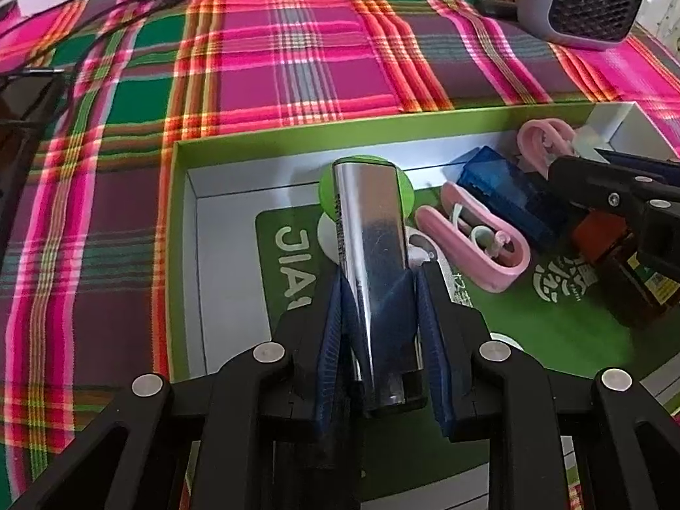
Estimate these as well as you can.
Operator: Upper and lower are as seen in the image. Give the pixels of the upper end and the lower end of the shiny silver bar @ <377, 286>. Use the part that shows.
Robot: <364, 158> and <392, 412>
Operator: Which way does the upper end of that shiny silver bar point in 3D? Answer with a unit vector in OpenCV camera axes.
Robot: x=-0.08, y=-0.97, z=0.23
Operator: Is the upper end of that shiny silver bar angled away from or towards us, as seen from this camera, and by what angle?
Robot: 9° away from us
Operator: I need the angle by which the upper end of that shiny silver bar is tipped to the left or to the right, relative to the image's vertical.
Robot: 6° to the left
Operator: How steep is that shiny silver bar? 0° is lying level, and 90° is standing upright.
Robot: 15°
